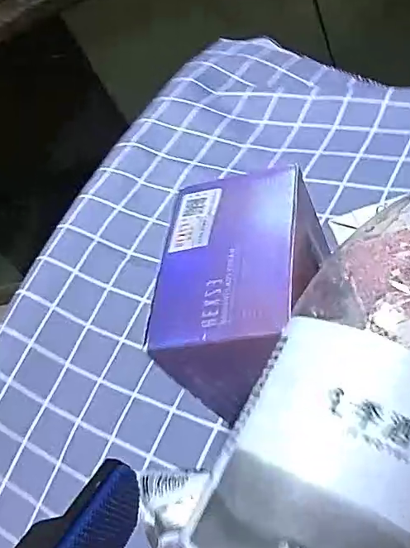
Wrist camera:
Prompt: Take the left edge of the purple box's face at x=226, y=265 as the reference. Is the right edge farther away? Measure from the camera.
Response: no

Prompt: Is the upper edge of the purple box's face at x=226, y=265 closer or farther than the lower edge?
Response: farther

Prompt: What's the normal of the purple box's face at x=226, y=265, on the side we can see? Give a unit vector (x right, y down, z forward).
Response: (-0.37, -0.56, -0.74)

